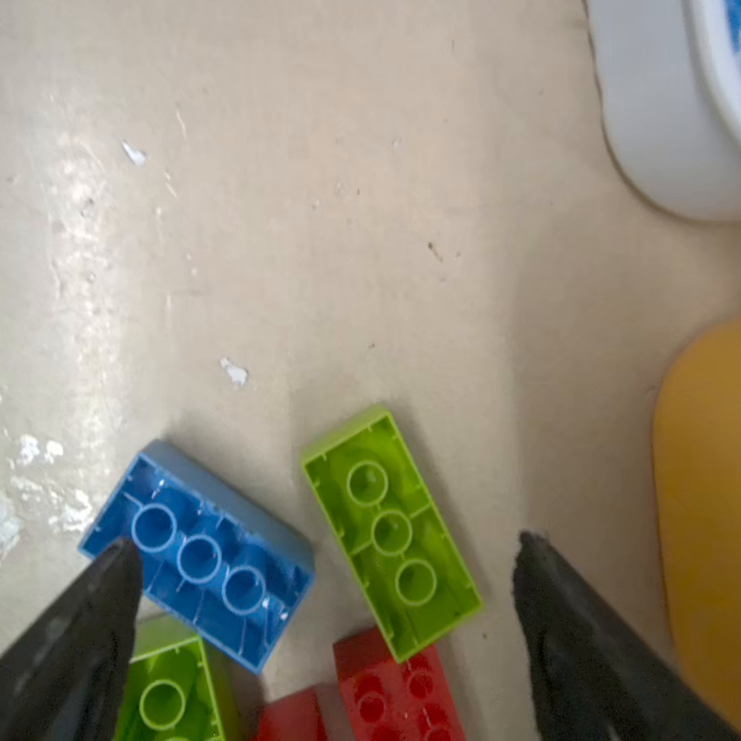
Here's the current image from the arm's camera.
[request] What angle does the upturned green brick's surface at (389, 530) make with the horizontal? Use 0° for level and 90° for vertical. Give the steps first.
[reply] Normal (right, down, forward): x=0.16, y=0.04, z=-0.99
Up: x=0.15, y=0.08, z=-0.99
Result: 2°.
